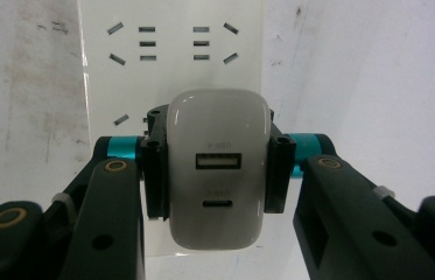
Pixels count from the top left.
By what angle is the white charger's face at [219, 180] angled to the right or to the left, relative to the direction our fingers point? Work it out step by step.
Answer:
Normal (right, down, forward): x=0.11, y=0.23, z=-0.97
Fingers: x=-0.12, y=-0.31, z=0.94
Result: 1 deg to the left
